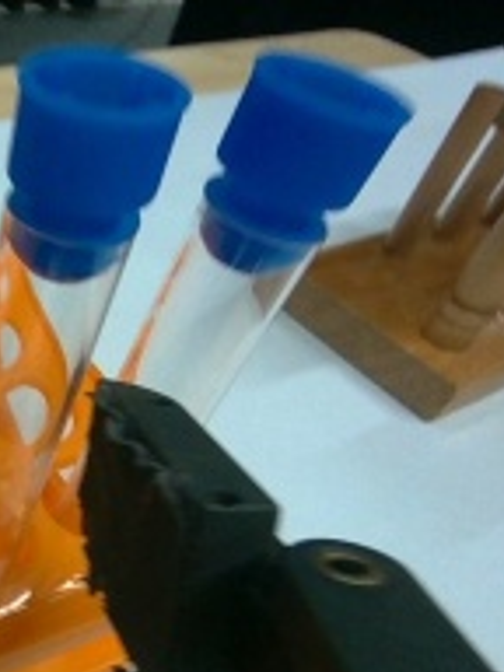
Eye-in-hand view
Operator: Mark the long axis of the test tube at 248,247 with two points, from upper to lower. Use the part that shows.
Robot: 347,67 and 163,401
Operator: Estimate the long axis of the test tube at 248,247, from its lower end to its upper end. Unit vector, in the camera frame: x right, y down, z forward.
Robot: [0.39, -0.69, -0.61]
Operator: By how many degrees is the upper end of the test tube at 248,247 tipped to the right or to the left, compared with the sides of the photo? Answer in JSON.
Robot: {"direction": "right", "degrees": 29}
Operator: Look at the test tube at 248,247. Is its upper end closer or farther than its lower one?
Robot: closer
